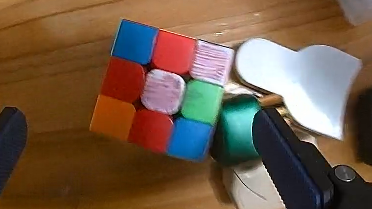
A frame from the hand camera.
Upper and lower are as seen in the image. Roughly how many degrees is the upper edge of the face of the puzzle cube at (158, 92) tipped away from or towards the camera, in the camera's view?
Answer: 2 deg towards the camera
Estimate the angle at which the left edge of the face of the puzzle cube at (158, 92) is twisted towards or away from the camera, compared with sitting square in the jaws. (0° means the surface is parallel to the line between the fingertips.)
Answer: 4 deg away from the camera
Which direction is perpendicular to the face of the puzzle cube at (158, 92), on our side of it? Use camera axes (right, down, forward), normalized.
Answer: x=0.11, y=0.07, z=-0.99
